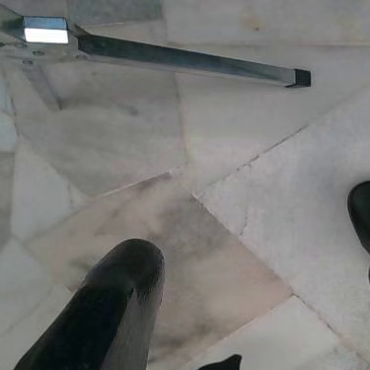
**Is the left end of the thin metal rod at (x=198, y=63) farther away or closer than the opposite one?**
Closer.

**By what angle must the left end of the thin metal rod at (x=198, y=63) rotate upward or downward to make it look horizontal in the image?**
Turn it 9° down.

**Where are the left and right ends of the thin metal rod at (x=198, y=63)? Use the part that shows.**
(x=77, y=45) and (x=310, y=81)

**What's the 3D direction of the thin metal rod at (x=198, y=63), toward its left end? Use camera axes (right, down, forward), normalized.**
(-0.79, 0.09, -0.60)

